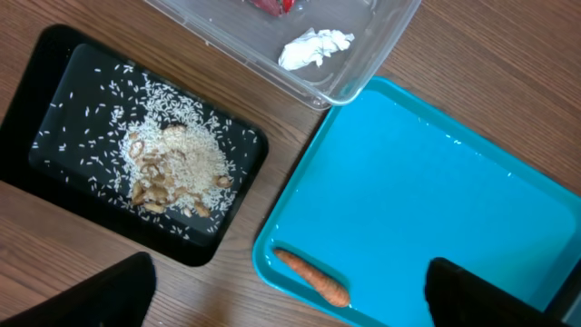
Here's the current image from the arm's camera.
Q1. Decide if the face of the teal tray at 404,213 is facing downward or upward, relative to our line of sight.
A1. down

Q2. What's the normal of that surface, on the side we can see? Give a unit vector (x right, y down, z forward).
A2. (0.06, 0.14, -0.99)

